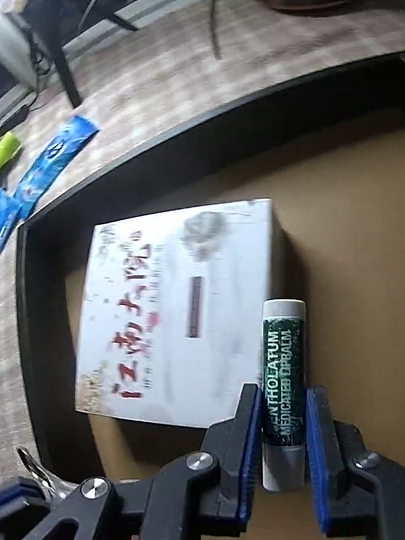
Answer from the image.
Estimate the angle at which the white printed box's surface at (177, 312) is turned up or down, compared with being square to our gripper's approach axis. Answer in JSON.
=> {"direction": "up", "degrees": 28}
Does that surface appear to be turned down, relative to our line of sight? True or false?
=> False
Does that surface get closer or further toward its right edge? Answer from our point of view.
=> Closer
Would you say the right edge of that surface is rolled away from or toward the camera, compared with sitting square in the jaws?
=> Toward
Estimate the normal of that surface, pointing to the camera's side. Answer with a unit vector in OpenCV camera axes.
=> (-0.40, -0.33, -0.85)
